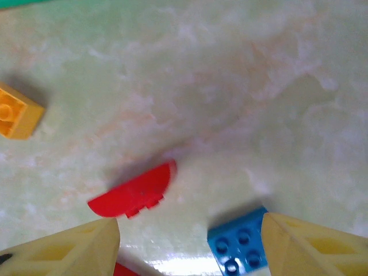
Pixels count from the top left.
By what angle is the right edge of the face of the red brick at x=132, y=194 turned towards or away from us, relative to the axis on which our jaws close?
towards by 6°
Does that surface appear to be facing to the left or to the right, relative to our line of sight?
left
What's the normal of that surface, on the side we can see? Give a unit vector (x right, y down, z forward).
(-0.12, -0.03, -0.99)
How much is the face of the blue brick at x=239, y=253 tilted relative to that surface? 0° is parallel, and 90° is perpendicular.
7°
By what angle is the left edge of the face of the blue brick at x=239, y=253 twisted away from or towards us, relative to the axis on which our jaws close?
away by 2°
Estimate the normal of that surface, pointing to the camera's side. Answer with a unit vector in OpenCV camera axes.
(-0.05, -0.12, -0.99)
